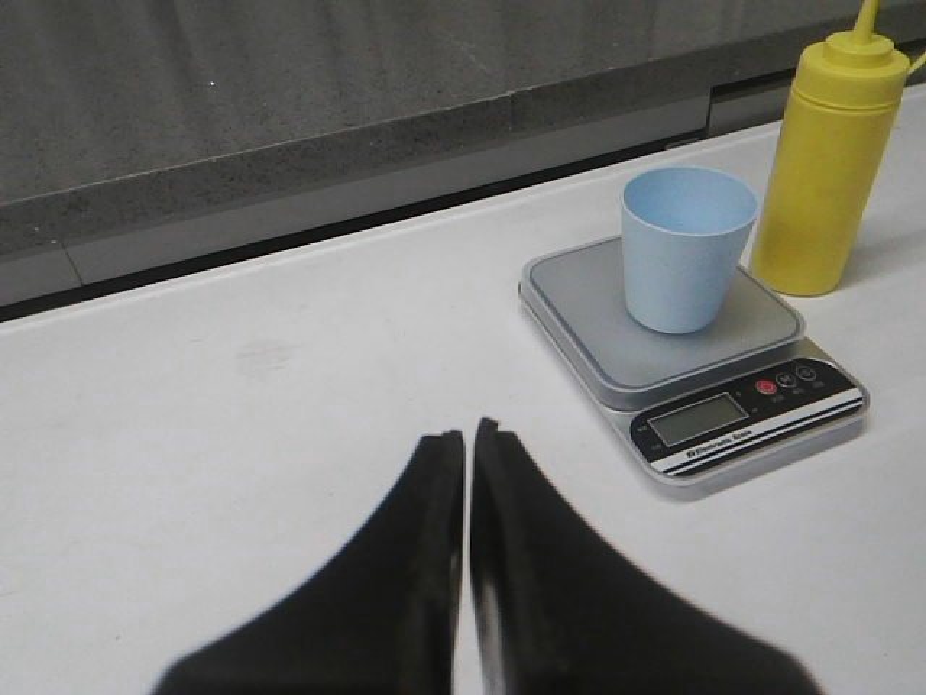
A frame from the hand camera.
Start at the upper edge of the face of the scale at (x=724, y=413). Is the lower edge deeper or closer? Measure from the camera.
closer
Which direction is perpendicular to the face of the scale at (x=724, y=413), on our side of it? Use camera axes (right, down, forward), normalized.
x=-0.02, y=-0.66, z=-0.75
